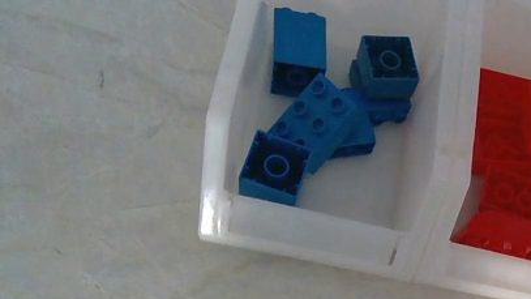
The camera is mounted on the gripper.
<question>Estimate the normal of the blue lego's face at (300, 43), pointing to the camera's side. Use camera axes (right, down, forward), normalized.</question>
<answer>[0.04, -0.50, -0.86]</answer>
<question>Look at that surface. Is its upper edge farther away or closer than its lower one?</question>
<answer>farther away</answer>
